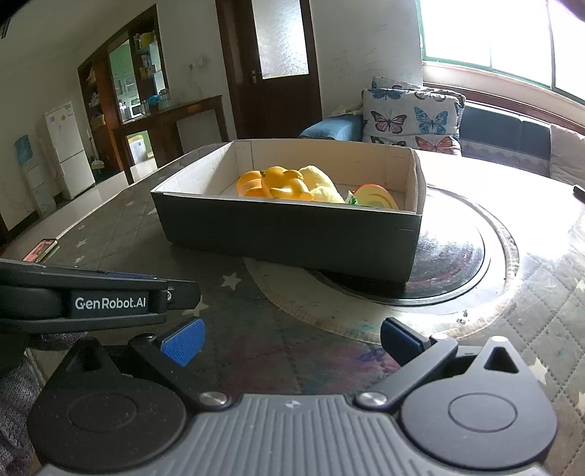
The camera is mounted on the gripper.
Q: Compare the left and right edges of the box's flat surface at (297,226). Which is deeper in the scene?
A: left
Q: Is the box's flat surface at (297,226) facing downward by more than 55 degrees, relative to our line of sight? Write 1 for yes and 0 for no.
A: 0
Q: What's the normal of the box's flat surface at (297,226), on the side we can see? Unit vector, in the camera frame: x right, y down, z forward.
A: x=-0.33, y=0.61, z=-0.72
